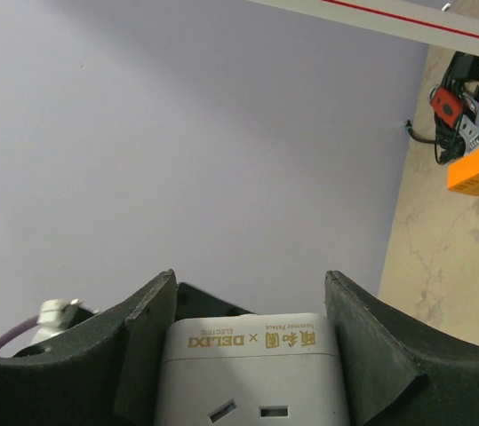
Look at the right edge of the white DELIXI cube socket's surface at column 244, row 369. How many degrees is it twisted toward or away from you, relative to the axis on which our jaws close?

Toward by 2°

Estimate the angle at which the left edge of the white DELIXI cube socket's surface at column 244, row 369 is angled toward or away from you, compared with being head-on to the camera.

Away by 3°

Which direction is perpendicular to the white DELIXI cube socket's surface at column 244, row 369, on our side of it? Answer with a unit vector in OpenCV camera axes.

(-0.07, -0.46, -0.88)

